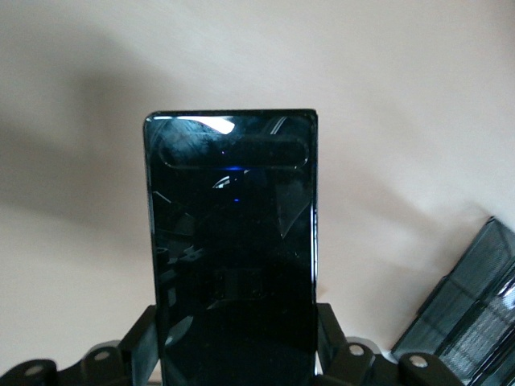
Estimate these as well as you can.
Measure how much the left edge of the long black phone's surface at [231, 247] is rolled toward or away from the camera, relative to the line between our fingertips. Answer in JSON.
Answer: {"direction": "toward", "degrees": 4}
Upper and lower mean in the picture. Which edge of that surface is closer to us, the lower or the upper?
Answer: The upper edge
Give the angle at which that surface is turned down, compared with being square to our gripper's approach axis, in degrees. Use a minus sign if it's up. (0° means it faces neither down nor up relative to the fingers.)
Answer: 4
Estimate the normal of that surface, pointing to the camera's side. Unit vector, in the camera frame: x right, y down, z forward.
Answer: x=0.06, y=0.15, z=-0.99
